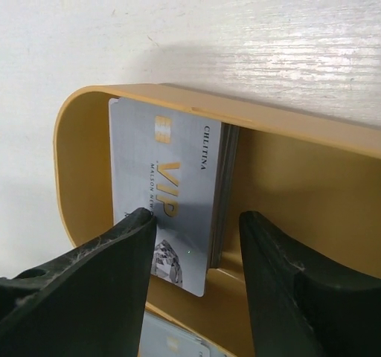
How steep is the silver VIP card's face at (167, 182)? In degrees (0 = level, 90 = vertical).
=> 3°.
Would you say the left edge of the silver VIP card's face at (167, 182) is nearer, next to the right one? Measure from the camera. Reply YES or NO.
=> NO
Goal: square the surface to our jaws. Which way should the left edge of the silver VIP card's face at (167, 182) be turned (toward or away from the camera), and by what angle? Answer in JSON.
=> {"turn": "toward", "degrees": 30}
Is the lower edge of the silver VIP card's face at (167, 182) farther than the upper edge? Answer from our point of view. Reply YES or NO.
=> YES
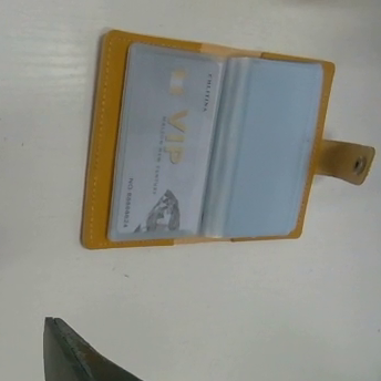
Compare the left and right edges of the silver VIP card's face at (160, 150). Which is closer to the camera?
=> Left.
